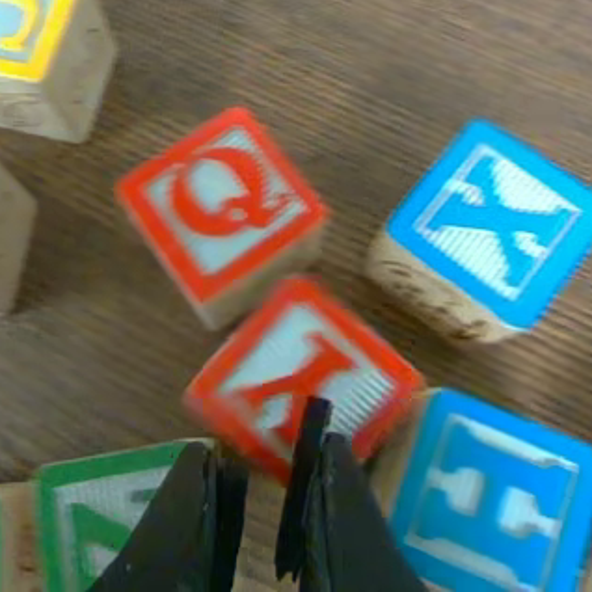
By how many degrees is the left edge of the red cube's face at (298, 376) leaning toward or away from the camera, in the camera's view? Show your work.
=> Normal (right, down, forward): [0.03, -0.21, -0.98]
Result: 2° toward.
